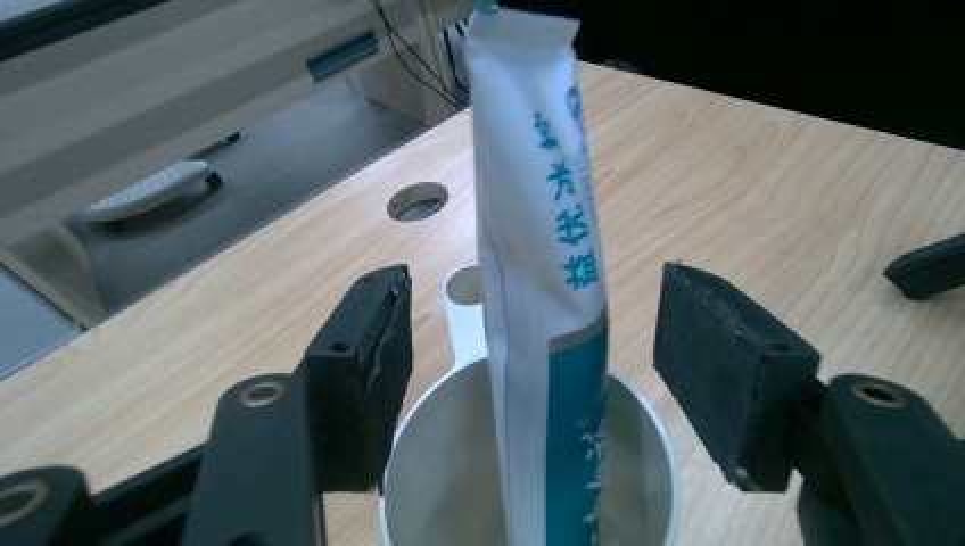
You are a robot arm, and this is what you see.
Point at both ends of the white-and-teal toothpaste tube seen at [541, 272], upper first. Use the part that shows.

[523, 2] and [558, 545]

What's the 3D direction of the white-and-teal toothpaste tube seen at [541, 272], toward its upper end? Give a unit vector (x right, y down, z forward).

(-0.10, -0.93, -0.35)

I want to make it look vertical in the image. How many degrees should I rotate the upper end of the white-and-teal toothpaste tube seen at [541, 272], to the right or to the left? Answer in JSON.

{"turn": "right", "degrees": 4}

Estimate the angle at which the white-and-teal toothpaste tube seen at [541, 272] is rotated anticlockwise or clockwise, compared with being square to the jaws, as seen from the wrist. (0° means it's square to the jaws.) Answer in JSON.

{"direction": "anticlockwise", "degrees": 6}

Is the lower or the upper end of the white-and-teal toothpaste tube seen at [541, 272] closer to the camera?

The upper end.

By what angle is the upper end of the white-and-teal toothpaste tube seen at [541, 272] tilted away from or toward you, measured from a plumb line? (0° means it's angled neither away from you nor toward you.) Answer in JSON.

{"direction": "away", "degrees": 23}

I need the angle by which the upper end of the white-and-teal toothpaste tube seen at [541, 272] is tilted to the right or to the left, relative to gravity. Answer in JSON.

{"direction": "right", "degrees": 6}

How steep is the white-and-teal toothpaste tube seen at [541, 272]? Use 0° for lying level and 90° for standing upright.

66°.

